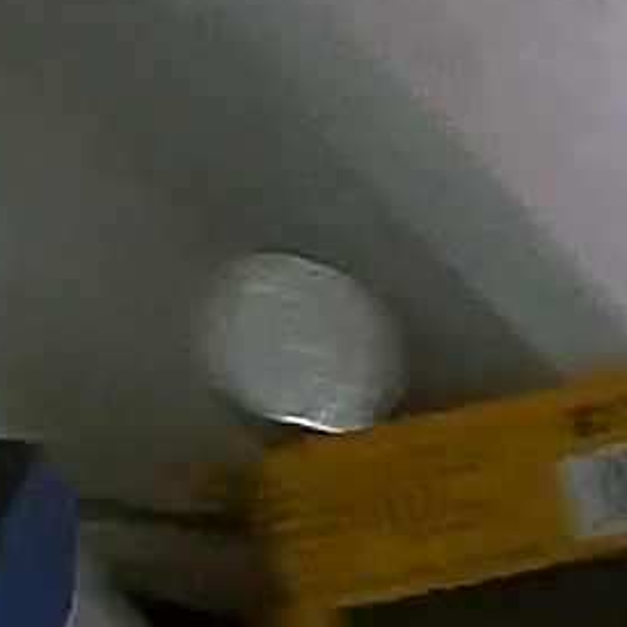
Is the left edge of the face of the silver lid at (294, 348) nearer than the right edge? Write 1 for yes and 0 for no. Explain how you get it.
Normal (right, down, forward): [0.20, -0.48, -0.85]
Result: 1
